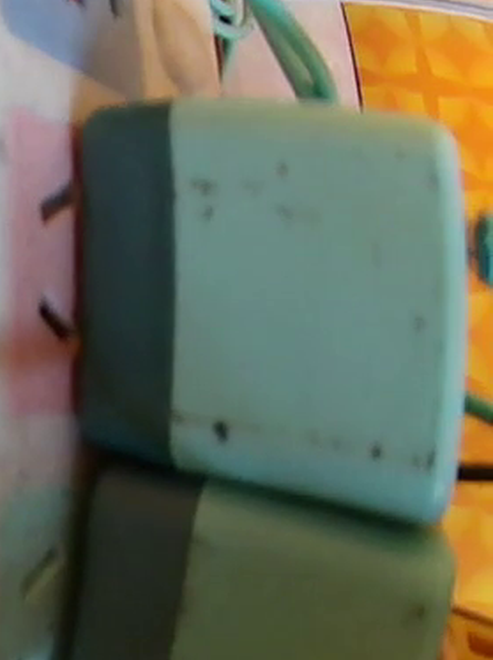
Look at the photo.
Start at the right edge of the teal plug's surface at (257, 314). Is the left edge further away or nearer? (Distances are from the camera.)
further away
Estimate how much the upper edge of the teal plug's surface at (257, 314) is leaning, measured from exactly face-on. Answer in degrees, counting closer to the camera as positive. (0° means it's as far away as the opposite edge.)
-5
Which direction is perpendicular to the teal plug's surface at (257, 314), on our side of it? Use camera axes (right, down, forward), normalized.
[-0.27, -0.06, -0.96]
